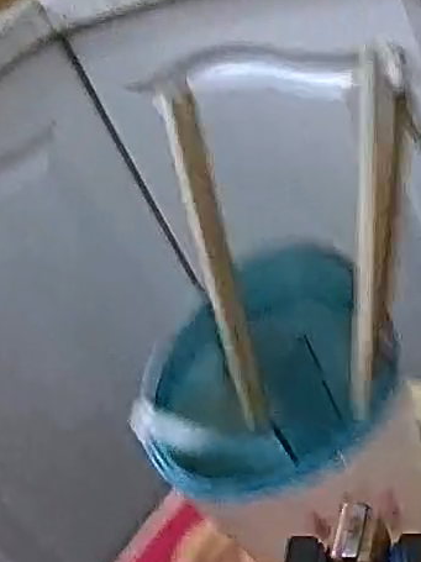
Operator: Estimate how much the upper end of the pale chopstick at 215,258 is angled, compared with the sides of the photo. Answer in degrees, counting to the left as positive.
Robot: 14
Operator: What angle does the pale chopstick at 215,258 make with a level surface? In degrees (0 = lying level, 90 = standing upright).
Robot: 64°
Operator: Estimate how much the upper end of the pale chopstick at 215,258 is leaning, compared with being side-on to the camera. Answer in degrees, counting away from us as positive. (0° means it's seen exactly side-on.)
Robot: -7
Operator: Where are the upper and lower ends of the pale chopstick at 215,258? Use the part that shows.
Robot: 175,85 and 259,430
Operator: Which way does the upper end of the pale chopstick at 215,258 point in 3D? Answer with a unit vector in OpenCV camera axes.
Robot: [-0.24, -0.96, -0.14]
